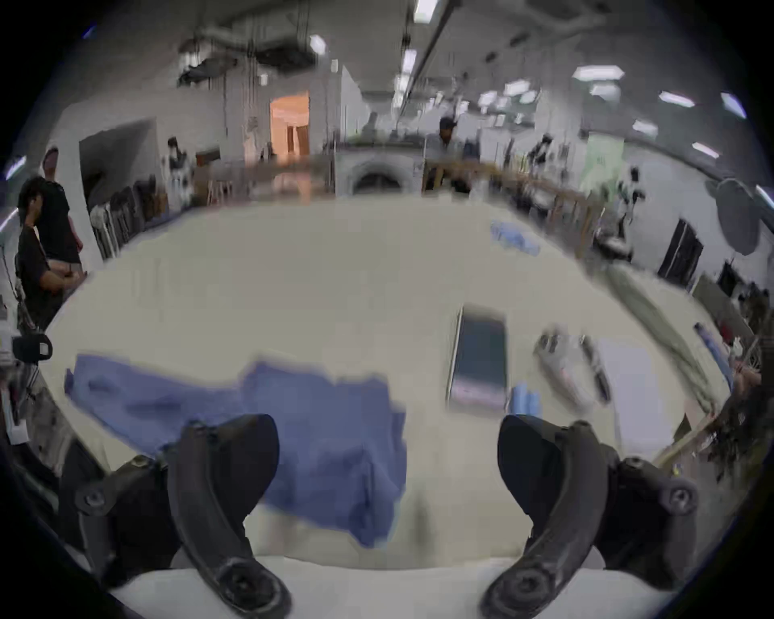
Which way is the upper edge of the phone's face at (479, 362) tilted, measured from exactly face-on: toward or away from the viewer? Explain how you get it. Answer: Normal (right, down, forward): [0.05, -0.73, -0.69]
Result: away from the viewer
